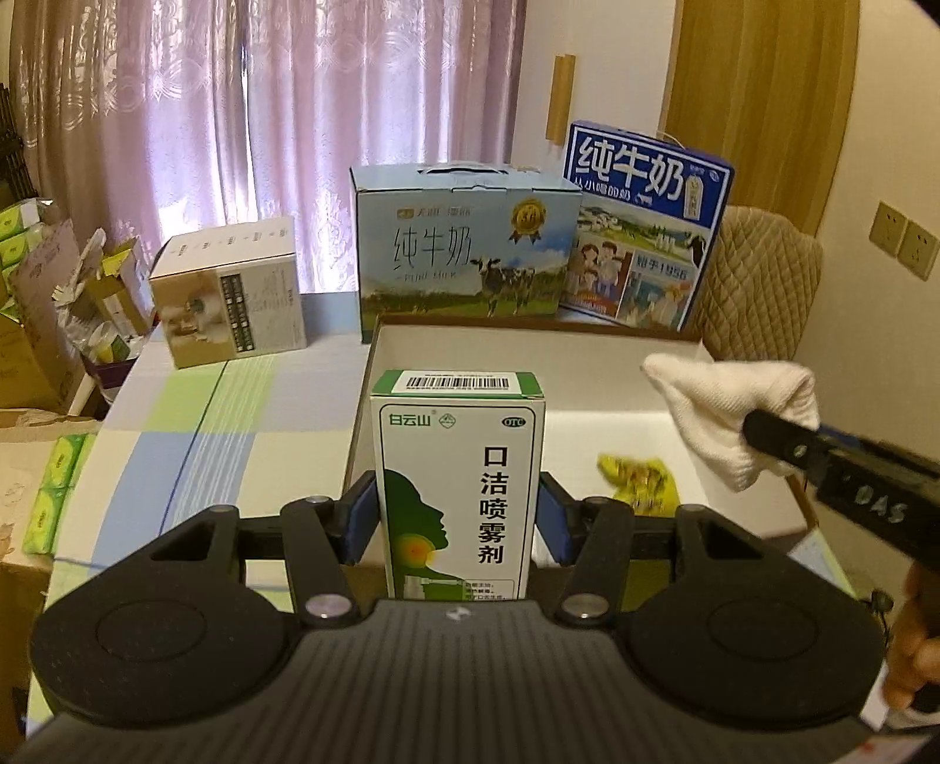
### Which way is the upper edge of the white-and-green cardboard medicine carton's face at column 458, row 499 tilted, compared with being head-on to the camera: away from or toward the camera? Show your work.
Normal (right, down, forward): (-0.02, 0.21, -0.98)
Result: toward

